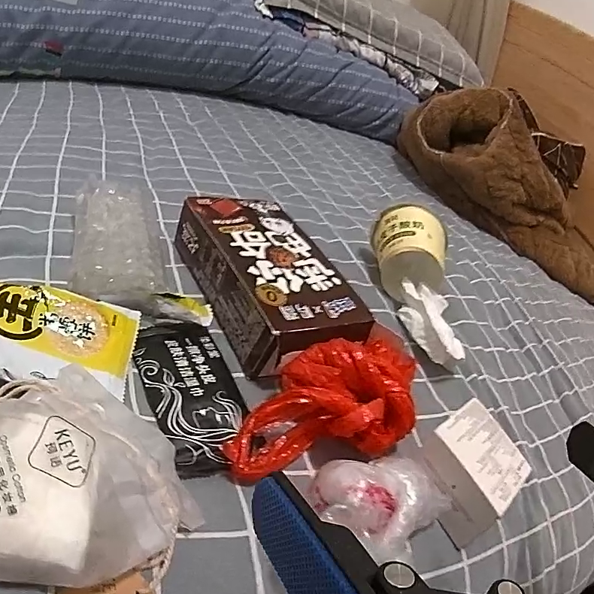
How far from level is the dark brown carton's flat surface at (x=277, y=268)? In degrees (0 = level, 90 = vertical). 3 deg
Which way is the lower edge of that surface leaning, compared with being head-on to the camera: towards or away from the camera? towards
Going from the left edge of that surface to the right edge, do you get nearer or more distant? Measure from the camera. more distant
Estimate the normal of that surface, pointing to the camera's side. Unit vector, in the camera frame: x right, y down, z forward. (0.38, -0.74, -0.56)
